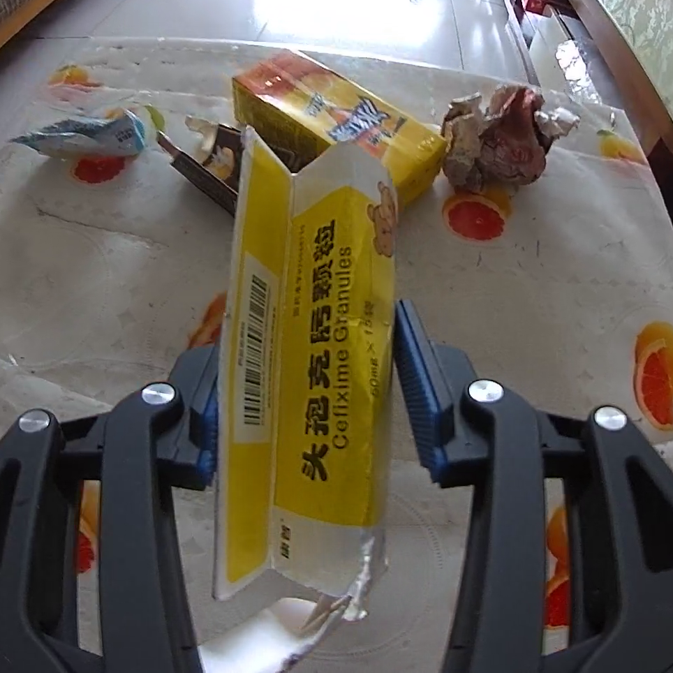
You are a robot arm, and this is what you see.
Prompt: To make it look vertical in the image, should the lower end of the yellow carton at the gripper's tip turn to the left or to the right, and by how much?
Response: turn it 4 degrees right

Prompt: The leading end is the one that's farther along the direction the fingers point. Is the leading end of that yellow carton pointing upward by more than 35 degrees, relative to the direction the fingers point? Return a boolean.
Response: true

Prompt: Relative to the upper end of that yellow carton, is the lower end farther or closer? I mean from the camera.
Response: closer

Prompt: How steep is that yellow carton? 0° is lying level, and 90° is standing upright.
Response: 6 degrees

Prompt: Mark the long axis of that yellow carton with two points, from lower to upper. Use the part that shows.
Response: (295, 615) and (325, 132)

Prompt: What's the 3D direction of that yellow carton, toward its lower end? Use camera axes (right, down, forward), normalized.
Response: [-0.04, 0.97, -0.25]

